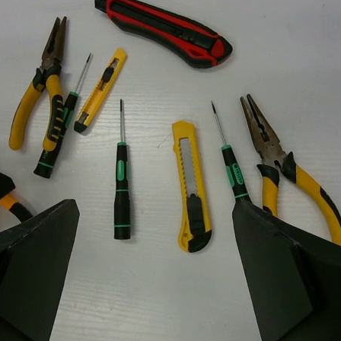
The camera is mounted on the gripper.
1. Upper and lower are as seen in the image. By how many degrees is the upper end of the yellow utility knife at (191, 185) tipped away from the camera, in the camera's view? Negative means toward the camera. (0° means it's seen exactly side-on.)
6
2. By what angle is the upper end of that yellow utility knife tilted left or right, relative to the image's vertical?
7° left
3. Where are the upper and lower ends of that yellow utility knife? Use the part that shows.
(183, 120) and (199, 251)
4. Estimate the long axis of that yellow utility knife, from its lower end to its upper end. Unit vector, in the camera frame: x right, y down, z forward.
x=-0.11, y=-0.98, z=0.15
